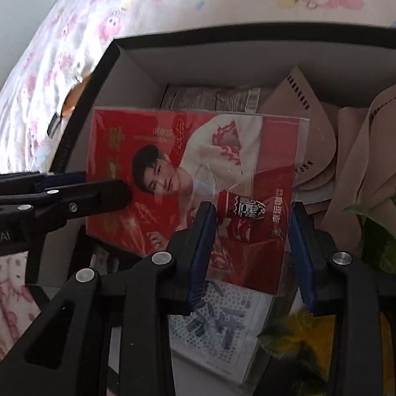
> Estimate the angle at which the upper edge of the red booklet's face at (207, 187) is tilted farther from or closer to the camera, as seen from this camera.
Closer by 5°
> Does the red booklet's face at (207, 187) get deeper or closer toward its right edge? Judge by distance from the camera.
Closer
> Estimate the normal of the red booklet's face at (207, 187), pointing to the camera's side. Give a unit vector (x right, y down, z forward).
(-0.48, 0.11, -0.87)
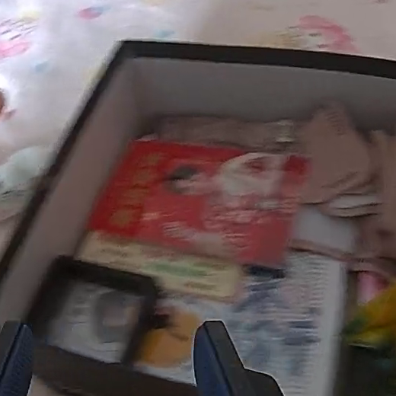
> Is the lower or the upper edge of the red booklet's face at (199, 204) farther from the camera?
Upper
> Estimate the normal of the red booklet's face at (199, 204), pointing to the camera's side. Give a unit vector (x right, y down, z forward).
(-0.17, -0.63, -0.76)
